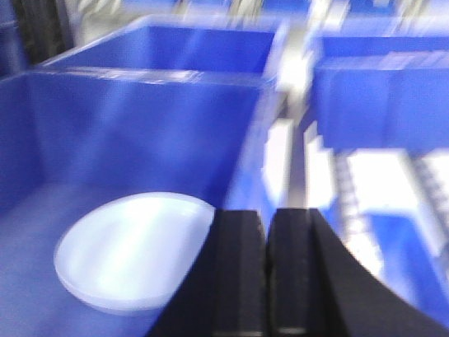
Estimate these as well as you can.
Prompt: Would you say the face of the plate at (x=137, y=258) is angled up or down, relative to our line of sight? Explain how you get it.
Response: Normal (right, down, forward): (0.06, -0.81, -0.58)
Result: Up

